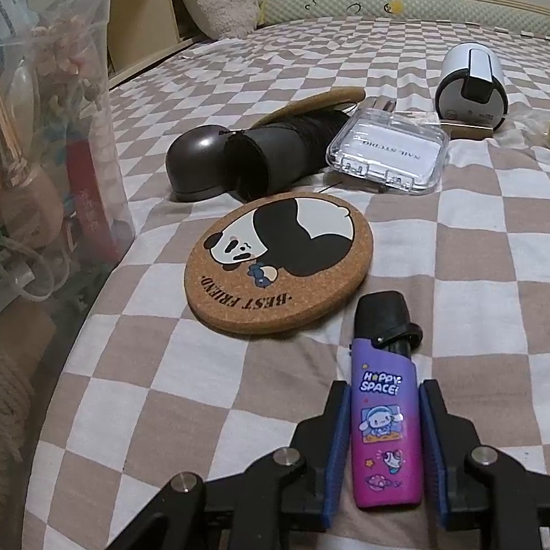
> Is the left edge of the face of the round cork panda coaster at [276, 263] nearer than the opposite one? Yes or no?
no
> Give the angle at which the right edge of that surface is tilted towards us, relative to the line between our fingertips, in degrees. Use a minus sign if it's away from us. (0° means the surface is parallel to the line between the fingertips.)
4
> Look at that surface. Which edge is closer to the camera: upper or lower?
lower
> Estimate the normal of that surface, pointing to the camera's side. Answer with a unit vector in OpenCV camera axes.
(-0.27, -0.71, -0.65)
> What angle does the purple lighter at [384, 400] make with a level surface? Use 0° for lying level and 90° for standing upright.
0°
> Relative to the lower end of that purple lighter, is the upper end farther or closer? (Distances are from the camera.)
farther
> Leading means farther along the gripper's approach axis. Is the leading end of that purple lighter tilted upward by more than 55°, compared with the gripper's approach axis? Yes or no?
no
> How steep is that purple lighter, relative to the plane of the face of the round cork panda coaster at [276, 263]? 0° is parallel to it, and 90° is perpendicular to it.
3°
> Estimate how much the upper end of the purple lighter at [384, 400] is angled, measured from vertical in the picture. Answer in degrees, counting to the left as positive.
0
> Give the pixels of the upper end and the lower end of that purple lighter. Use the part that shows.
[383, 292] and [384, 507]
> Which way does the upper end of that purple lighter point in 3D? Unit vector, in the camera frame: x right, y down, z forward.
(0.20, -0.74, 0.65)
